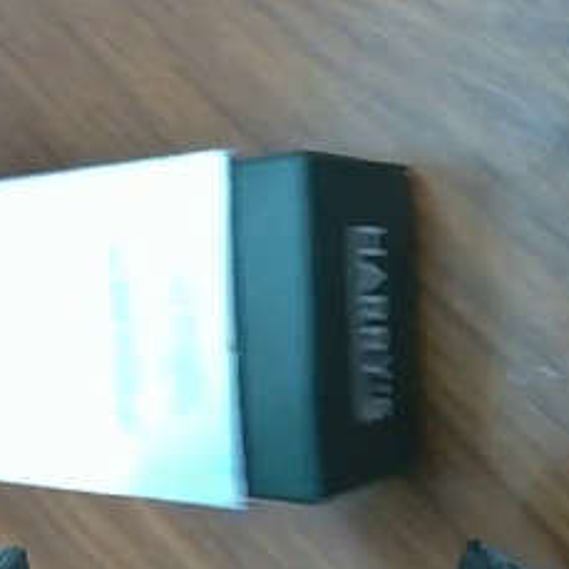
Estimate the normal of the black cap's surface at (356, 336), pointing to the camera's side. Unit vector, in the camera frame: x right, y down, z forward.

x=0.82, y=-0.03, z=-0.57

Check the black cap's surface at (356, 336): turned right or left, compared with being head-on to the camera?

right

